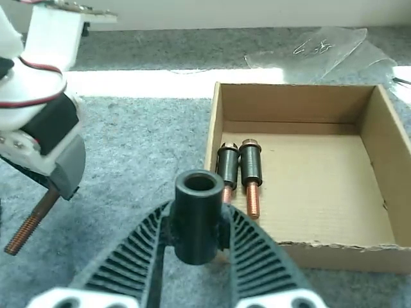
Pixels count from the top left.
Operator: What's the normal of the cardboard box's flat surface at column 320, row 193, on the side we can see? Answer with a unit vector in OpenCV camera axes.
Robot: [-0.06, -0.63, -0.77]
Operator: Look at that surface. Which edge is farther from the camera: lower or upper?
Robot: The upper edge.
